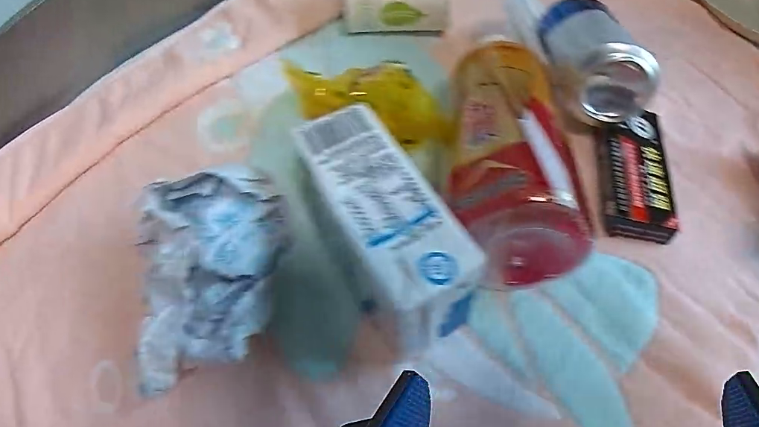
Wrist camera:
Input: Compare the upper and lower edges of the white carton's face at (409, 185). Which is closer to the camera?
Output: Lower.
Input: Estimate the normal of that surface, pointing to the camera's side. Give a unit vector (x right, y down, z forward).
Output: [-0.05, -0.56, -0.83]
